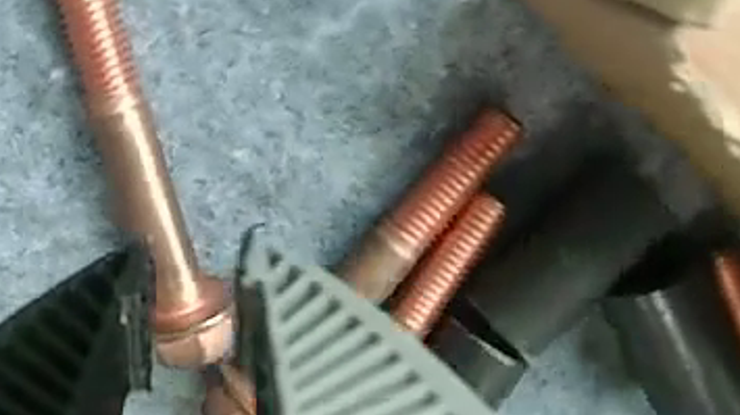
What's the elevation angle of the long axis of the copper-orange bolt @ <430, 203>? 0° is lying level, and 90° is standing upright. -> 2°
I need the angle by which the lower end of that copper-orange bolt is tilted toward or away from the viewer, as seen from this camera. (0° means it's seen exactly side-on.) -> 0°
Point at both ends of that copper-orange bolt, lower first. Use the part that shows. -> <354, 289> and <508, 114>
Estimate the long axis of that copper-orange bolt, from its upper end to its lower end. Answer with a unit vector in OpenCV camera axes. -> [-0.65, 0.76, 0.04]
